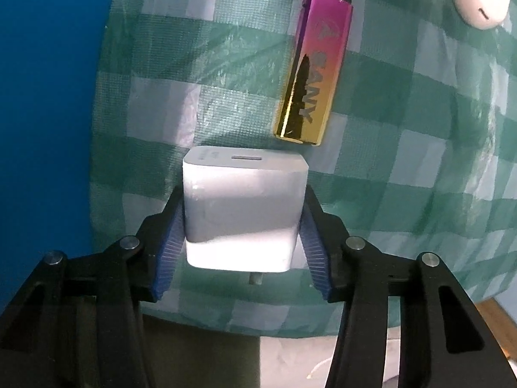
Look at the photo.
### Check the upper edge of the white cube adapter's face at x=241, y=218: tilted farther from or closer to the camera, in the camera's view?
closer to the camera

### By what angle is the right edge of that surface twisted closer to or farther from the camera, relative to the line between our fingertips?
2° closer to the camera

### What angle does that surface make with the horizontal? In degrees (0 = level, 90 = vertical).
1°

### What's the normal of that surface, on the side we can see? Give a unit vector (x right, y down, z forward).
[0.03, 0.43, -0.90]

